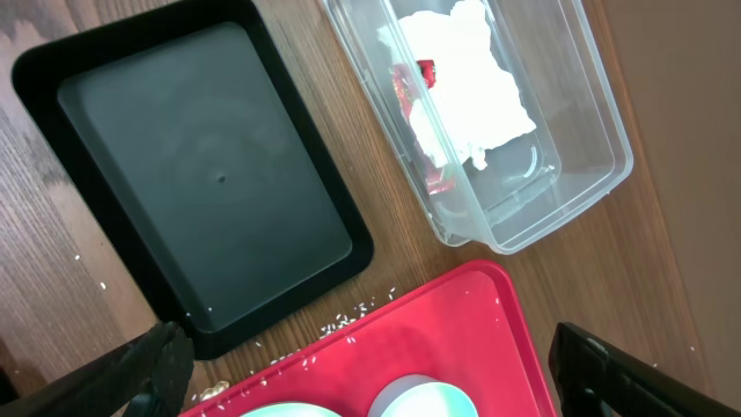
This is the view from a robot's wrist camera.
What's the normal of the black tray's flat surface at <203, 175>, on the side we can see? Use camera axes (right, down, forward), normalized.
(0.32, 0.01, -0.95)

